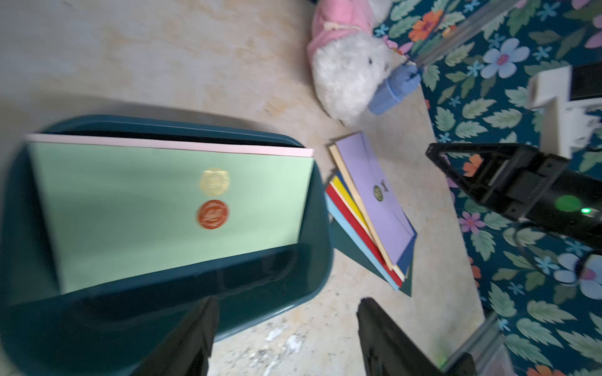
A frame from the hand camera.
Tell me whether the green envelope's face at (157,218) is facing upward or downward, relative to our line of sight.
Down
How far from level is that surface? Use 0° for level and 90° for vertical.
34°
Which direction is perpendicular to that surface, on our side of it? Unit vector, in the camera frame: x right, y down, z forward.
(0.56, 0.34, -0.76)
